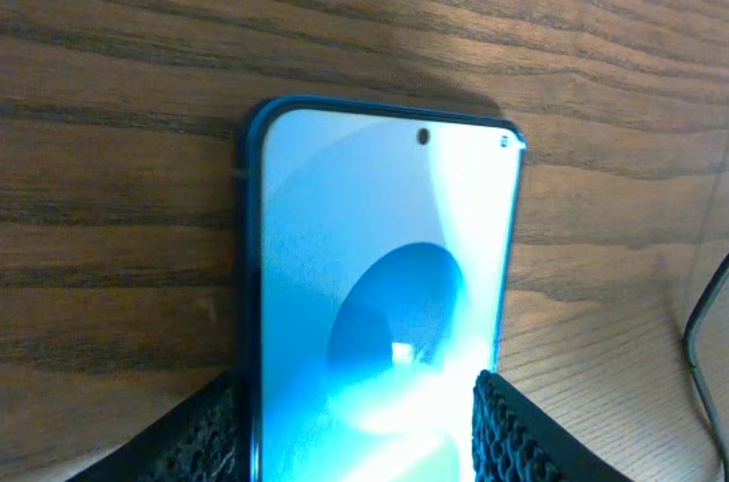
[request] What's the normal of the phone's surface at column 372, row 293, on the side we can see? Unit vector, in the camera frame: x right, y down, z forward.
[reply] x=0.50, y=0.18, z=-0.84
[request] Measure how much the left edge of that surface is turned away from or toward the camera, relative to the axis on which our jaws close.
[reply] 30 deg toward the camera
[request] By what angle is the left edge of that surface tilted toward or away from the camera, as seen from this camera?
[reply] 33 deg toward the camera
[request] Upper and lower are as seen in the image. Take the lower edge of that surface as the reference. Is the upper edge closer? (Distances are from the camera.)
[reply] Yes
